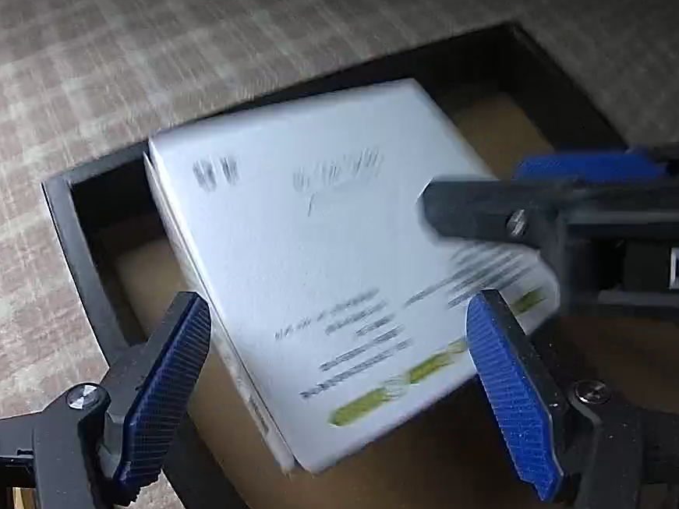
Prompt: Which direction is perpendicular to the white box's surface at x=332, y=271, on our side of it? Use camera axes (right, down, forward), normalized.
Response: x=0.22, y=-0.41, z=-0.89

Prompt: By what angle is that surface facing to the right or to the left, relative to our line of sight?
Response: 13 degrees right

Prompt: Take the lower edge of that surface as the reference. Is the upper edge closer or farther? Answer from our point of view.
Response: farther

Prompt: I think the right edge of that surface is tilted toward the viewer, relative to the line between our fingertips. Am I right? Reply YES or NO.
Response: NO

